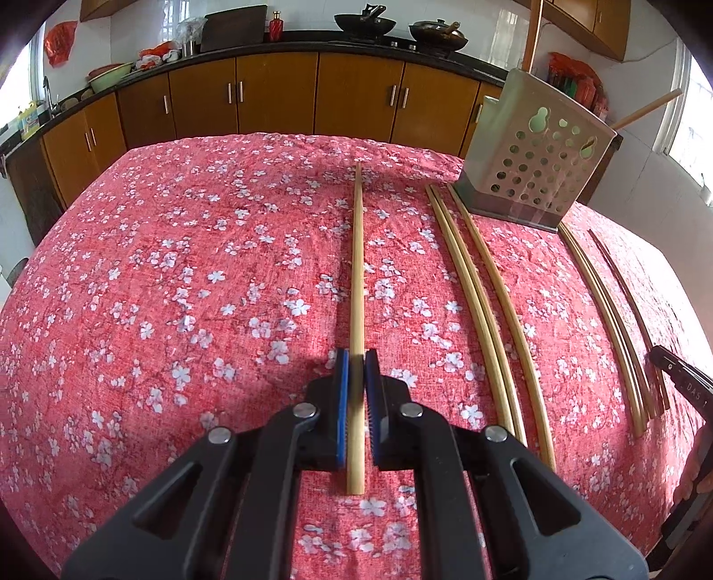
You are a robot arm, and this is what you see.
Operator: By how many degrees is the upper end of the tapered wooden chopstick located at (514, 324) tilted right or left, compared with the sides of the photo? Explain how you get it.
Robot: Ends: upper (448, 184); lower (550, 472)
Result: Left by 20 deg
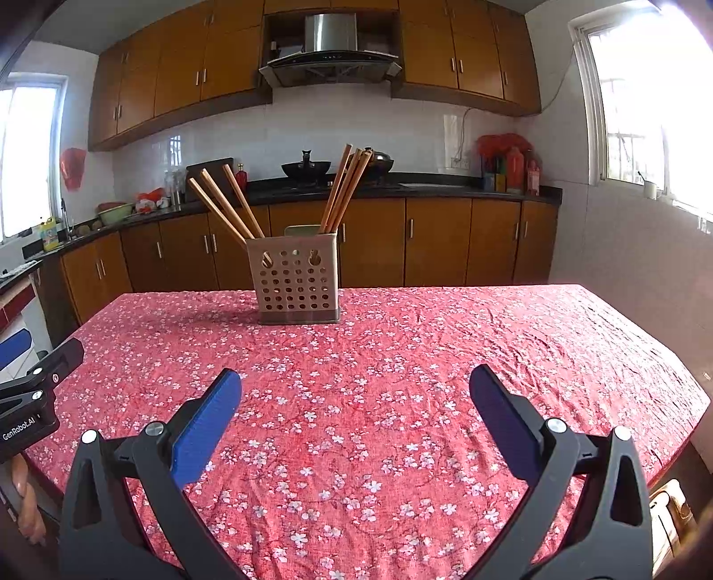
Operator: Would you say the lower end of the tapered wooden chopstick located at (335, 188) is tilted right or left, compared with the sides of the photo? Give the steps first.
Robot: Ends: lower (320, 233); upper (350, 144)
Result: Left
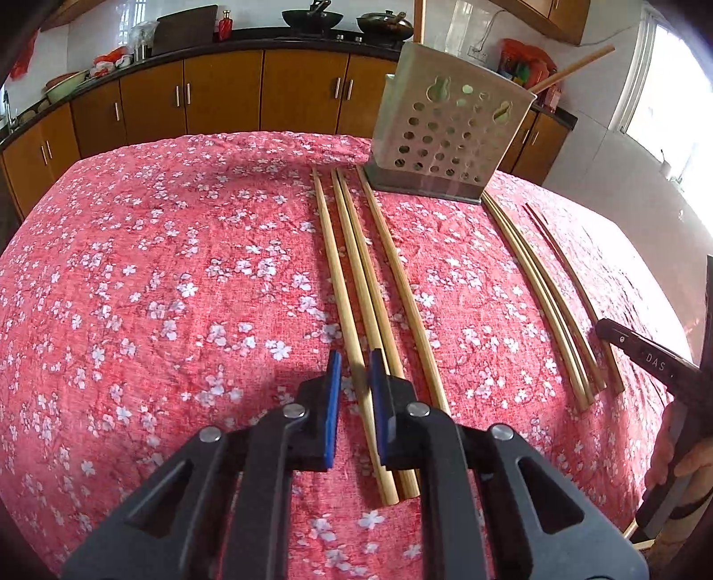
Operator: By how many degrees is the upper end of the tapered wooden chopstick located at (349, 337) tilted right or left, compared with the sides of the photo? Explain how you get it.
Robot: Ends: upper (315, 165); lower (388, 505)
Result: Left by 12 deg
